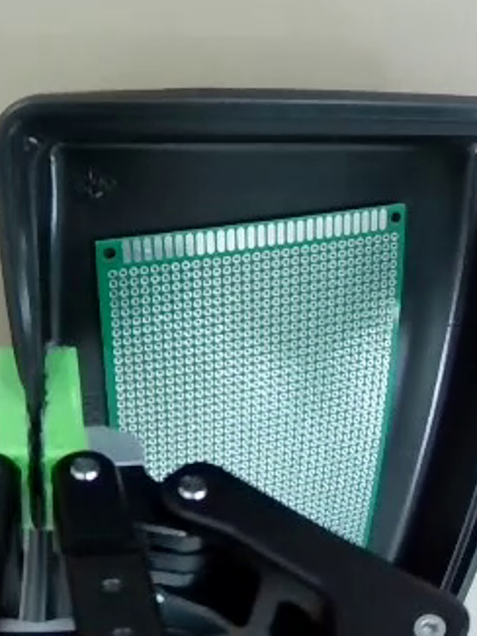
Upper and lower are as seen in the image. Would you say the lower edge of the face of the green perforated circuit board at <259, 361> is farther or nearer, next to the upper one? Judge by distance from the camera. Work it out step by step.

Normal (right, down, forward): [0.31, 0.41, -0.86]
Result: Farther.

